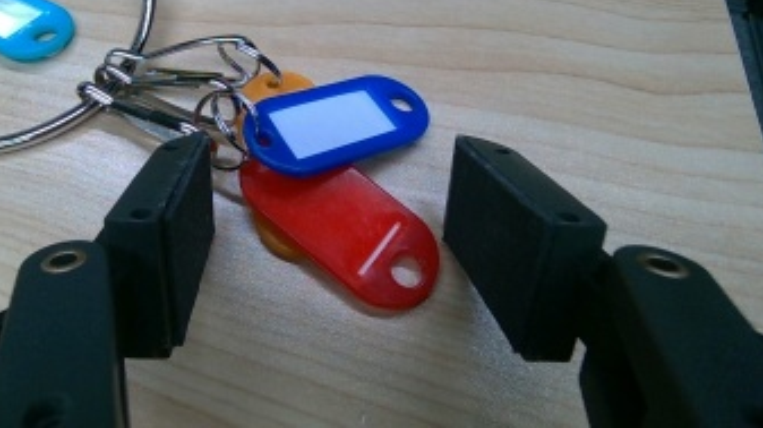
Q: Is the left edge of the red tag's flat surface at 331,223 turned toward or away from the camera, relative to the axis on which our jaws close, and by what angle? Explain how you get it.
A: Normal (right, down, forward): [0.15, -0.36, -0.92]
Line between the fingertips: [0.98, -0.01, 0.19]
Result: 1° away
